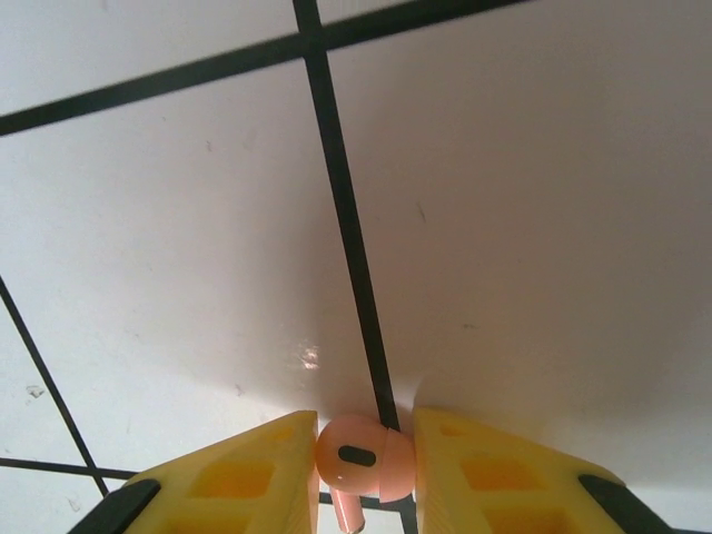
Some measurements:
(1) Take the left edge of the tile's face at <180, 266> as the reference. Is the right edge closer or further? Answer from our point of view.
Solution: Closer.
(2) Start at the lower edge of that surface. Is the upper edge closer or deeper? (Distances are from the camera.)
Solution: Closer.
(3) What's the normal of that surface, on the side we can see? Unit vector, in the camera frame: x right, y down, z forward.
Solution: [-0.28, 0.37, -0.89]
